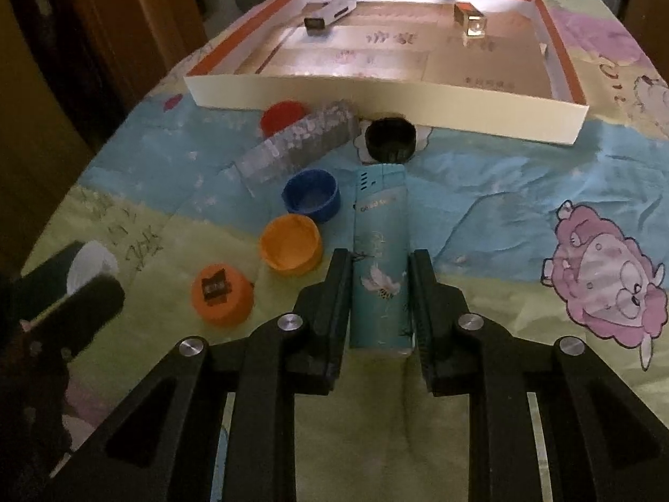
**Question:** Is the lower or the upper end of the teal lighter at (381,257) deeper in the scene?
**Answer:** Upper

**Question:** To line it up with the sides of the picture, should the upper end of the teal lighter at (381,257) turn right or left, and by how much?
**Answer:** 0 deg

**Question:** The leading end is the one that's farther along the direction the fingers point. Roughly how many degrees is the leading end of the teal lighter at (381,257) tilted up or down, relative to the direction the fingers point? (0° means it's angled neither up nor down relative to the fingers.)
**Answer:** Up by 32 deg

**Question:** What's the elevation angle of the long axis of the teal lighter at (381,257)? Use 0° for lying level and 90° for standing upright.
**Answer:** 3 deg

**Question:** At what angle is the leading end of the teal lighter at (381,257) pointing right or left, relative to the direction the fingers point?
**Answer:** 0 deg

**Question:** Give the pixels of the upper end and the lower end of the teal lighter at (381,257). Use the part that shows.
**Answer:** (381,163) and (381,351)

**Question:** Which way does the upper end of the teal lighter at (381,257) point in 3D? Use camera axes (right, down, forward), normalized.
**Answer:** x=0.09, y=-0.86, z=0.50

